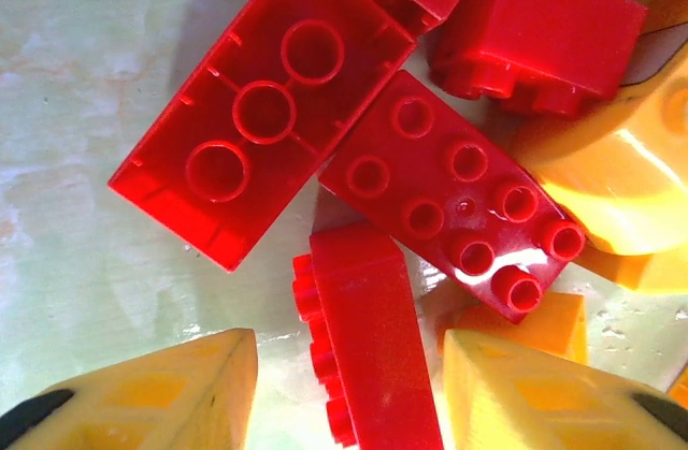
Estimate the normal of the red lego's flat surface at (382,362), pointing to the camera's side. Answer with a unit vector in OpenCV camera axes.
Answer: [0.08, 0.19, -0.98]
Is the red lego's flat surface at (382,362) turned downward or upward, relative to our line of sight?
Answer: down
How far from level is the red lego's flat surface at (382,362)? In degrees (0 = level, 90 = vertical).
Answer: 4 degrees
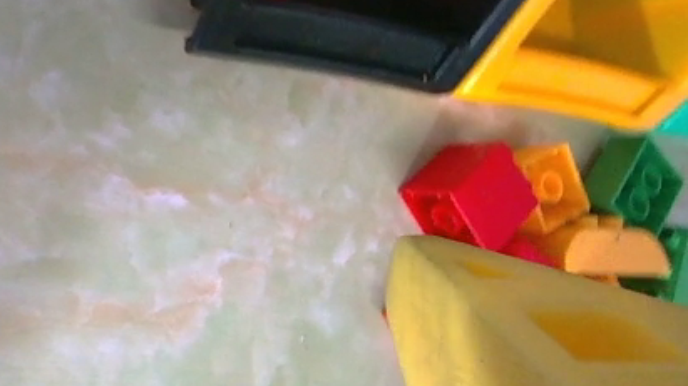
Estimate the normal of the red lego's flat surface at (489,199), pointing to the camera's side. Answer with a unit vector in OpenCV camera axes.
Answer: [0.59, -0.01, -0.80]
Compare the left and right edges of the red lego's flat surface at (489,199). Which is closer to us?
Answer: left
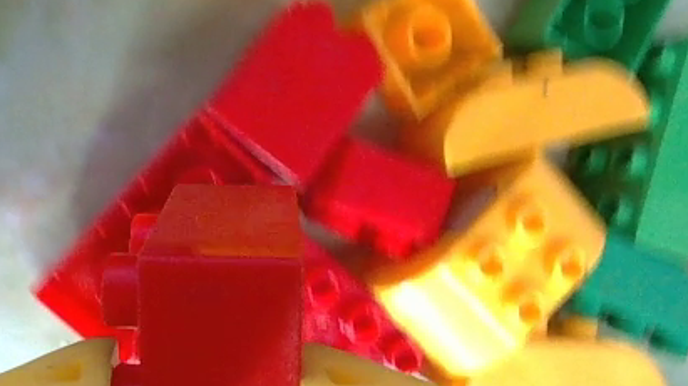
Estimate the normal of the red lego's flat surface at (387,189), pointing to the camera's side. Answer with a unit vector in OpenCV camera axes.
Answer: [0.35, 0.09, -0.93]
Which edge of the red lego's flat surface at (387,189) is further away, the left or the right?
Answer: right
